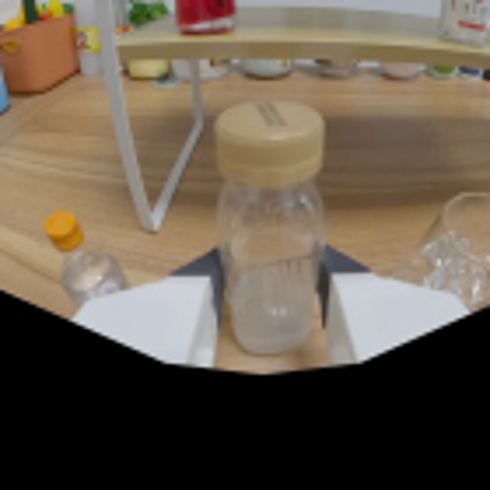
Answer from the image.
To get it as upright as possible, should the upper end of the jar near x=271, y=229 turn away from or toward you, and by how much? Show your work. Ends: upper x=270, y=103; lower x=270, y=352
Axis, lower to upper (right, down, forward): x=-0.04, y=-0.77, z=-0.63
Up: x=-0.04, y=-0.64, z=-0.77
Result: Turn it toward me by 11°.
